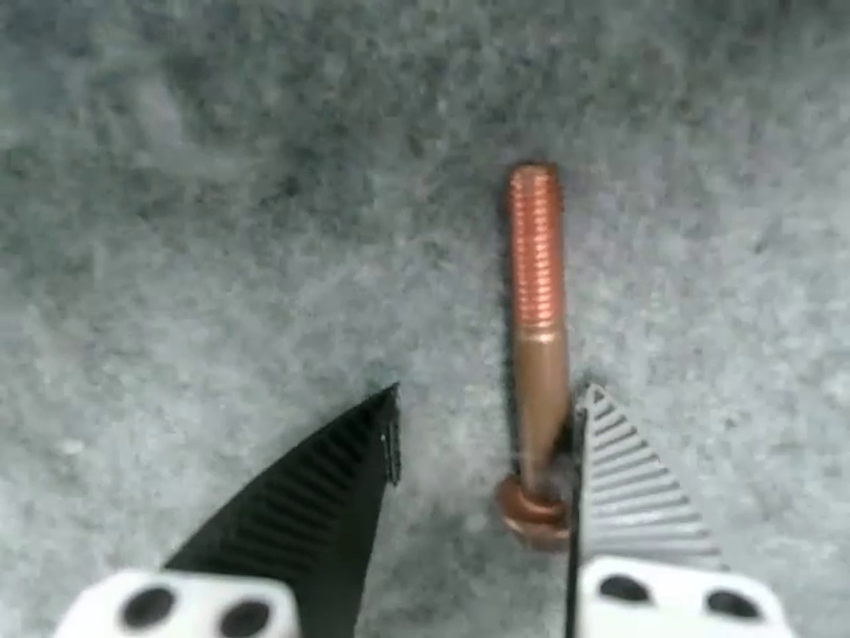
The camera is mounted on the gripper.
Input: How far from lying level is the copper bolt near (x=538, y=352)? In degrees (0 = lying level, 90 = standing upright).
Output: 0 deg
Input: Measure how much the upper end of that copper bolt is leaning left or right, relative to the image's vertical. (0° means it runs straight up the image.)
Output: Right by 1 deg
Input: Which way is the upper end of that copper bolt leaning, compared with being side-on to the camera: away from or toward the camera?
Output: Toward the camera
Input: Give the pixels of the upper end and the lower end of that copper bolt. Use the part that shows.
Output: (x=544, y=164) and (x=534, y=547)
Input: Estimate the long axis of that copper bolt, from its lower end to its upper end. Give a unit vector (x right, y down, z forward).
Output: (-0.05, -0.93, -0.37)
